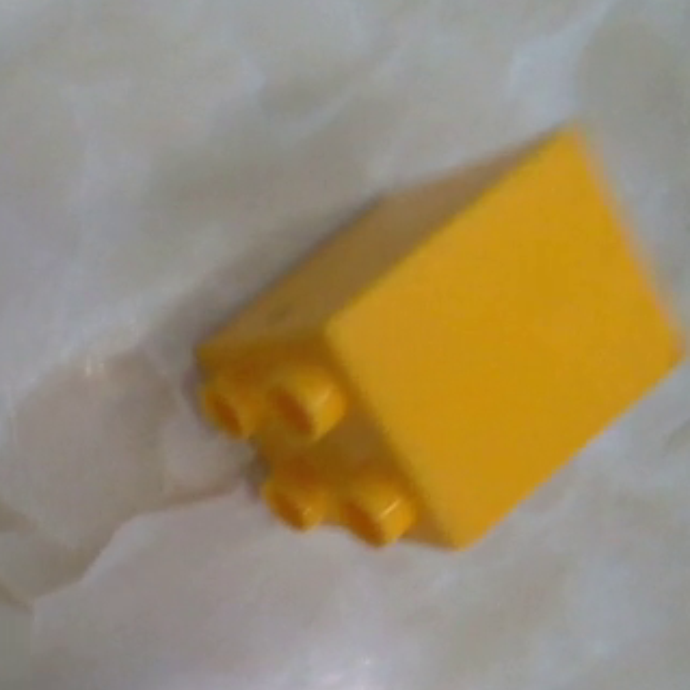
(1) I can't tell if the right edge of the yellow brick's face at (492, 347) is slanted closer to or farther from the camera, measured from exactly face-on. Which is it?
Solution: Farther from the camera
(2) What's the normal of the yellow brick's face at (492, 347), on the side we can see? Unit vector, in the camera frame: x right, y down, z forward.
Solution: (0.57, -0.07, -0.82)
